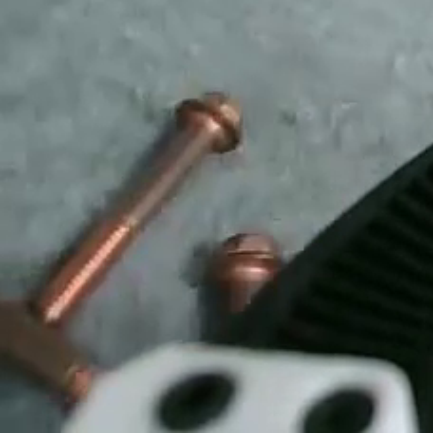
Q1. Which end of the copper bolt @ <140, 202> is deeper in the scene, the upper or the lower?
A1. the upper end

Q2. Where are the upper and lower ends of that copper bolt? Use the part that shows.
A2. <229, 98> and <41, 319>

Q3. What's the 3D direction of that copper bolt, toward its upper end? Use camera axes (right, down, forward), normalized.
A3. (0.50, -0.73, 0.46)

